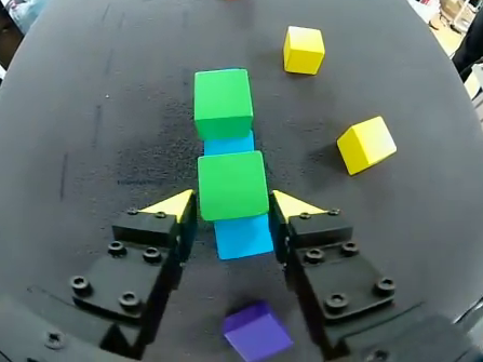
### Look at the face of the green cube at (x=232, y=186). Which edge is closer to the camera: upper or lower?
the lower edge

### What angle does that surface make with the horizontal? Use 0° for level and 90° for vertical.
0°

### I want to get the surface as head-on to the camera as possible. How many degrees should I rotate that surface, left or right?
0°

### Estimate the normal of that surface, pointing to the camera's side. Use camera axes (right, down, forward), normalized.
x=0.04, y=-0.19, z=-0.98

